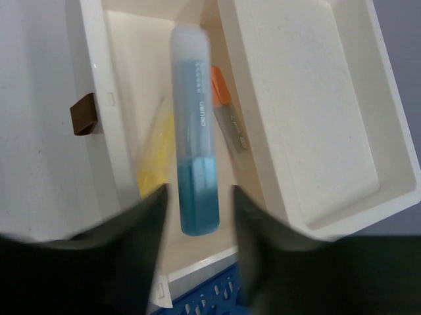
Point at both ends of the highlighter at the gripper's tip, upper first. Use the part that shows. (190, 25) and (201, 235)
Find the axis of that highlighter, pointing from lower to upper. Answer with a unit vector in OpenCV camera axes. x=-0.05, y=-1.00, z=0.03
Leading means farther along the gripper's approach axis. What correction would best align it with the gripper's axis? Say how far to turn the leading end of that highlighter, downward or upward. turn it down by 38 degrees
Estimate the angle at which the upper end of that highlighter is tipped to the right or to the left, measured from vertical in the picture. left by 3 degrees
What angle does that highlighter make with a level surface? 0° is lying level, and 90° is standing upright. 8 degrees
